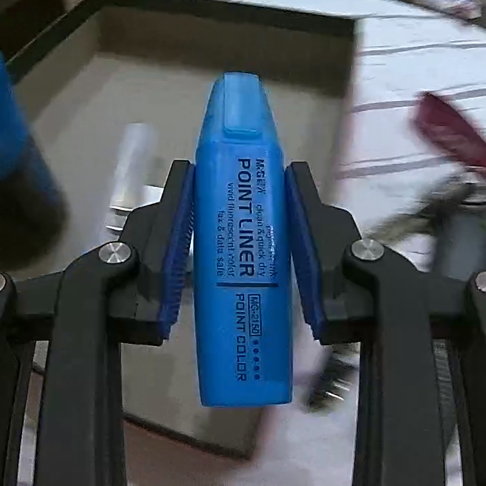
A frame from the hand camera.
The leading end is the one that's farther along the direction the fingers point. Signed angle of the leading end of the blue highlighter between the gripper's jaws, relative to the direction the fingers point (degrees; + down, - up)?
-36
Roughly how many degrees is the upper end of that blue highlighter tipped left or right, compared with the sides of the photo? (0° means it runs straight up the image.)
Left by 2°.
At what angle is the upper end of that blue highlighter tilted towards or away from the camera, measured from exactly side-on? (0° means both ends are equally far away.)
Away by 18°.
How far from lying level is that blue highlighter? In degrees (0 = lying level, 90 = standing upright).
14°.
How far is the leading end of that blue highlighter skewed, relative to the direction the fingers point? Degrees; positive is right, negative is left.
-2
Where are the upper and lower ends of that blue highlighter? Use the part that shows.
(234,72) and (244,407)
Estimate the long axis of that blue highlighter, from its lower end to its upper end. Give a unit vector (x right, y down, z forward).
x=-0.03, y=-0.96, z=0.26
